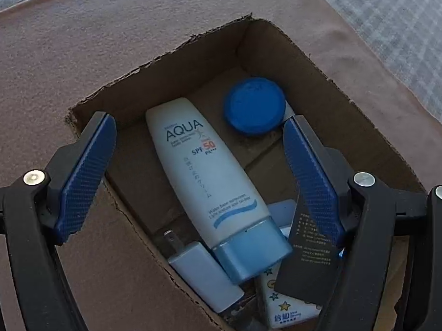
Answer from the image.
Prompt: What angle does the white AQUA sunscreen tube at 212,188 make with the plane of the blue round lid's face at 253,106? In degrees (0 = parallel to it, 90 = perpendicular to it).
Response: 13°

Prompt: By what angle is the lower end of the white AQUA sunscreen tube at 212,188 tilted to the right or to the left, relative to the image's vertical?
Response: 30° right

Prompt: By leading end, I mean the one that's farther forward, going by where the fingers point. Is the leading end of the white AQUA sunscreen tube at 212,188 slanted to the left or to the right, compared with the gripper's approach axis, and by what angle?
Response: 29° left

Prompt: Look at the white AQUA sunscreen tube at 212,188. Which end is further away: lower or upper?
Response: upper

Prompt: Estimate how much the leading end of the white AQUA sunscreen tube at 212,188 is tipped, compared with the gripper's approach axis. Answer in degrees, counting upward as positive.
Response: 27

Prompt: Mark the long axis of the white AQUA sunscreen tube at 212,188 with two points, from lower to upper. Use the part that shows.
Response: 264,272 and 164,101

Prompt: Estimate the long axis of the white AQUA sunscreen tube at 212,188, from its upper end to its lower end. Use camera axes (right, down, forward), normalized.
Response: [0.49, 0.82, -0.32]

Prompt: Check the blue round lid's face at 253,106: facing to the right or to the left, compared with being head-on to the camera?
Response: right

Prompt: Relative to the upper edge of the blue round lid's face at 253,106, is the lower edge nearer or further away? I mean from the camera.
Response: nearer

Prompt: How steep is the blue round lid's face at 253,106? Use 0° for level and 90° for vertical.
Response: 8°

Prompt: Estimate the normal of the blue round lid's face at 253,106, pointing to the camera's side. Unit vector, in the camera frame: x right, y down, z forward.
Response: [0.14, -0.19, -0.97]

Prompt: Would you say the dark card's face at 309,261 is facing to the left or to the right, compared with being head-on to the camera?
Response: right

